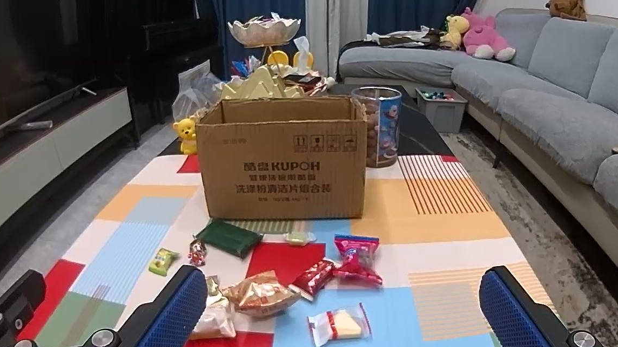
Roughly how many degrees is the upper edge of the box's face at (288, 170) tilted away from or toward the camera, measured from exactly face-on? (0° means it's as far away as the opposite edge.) Toward the camera by 28 degrees.
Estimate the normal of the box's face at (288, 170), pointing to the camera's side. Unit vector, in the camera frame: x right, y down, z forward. (-0.02, 0.48, -0.88)
